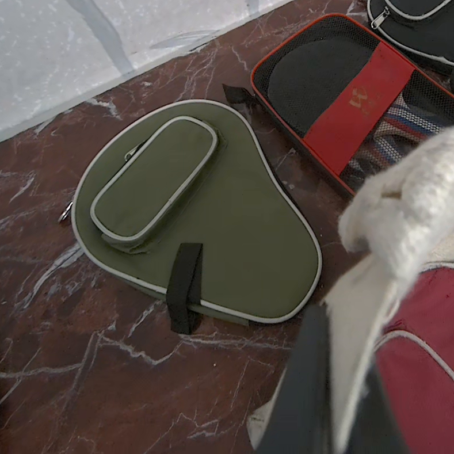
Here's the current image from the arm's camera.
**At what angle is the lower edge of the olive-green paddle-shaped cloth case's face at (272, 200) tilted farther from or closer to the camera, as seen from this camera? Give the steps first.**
Normal (right, down, forward): x=-0.27, y=-0.35, z=-0.90
Result: closer to the camera by 24°

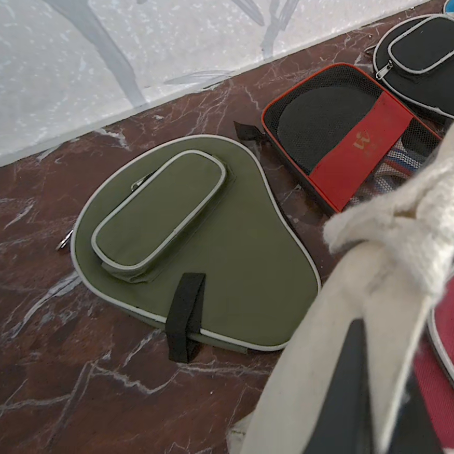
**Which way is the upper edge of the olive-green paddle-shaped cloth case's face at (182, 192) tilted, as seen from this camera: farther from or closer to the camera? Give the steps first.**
Normal (right, down, forward): x=-0.26, y=-0.41, z=-0.88
Result: farther from the camera

